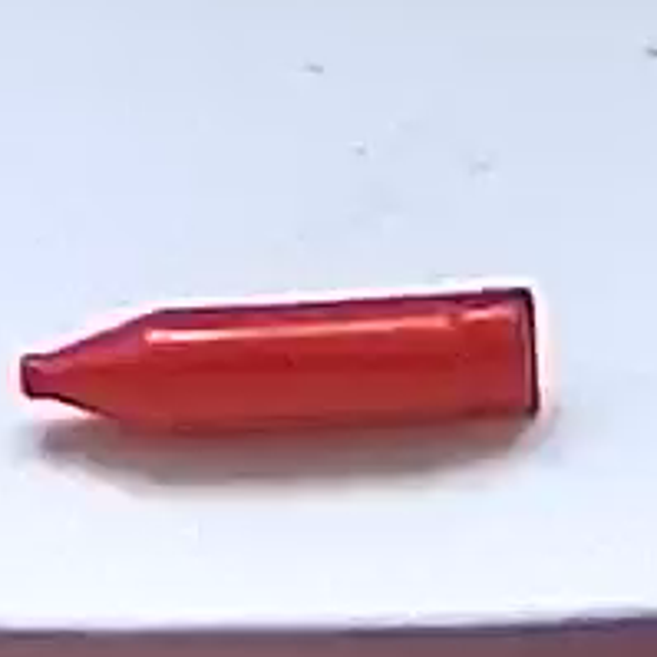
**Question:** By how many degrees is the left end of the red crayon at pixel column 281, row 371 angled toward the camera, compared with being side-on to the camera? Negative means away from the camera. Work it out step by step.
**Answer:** Ends: left column 21, row 381; right column 540, row 356
Axis, right to left (right, down, forward): (-1.00, 0.05, 0.00)
Result: -1

